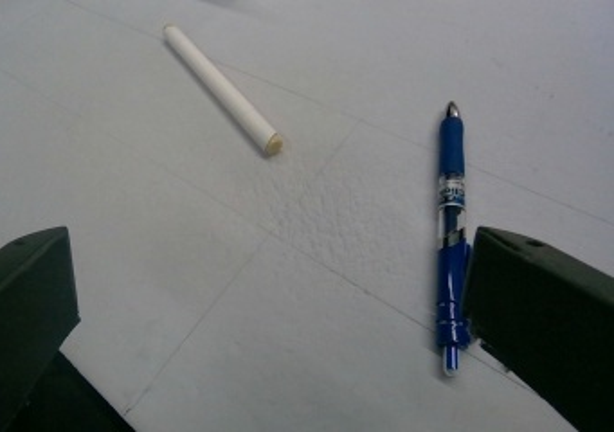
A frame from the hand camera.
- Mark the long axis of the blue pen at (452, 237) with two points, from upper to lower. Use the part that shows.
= (451, 103) and (451, 375)
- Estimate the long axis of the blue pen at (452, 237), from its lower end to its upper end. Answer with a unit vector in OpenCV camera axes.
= x=0.16, y=-0.87, z=0.47
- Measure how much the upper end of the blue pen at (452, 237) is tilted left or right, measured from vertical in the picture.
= 0°
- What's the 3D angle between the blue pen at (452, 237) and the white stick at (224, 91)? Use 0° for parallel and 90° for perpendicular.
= 45°
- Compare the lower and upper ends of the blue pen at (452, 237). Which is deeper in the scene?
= the upper end
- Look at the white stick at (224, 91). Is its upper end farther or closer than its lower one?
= farther
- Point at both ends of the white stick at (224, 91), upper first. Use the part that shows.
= (165, 27) and (279, 151)
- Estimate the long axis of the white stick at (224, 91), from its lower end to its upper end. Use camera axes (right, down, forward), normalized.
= x=-0.58, y=-0.70, z=0.42
